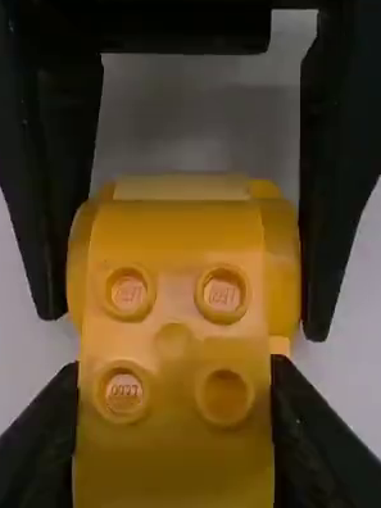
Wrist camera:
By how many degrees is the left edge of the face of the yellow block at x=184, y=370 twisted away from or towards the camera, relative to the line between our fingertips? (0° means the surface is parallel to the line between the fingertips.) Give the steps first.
Normal (right, down, forward): (0.00, -0.21, -0.98)
Line between the fingertips: (1.00, -0.01, 0.03)
Result: 1 degree away
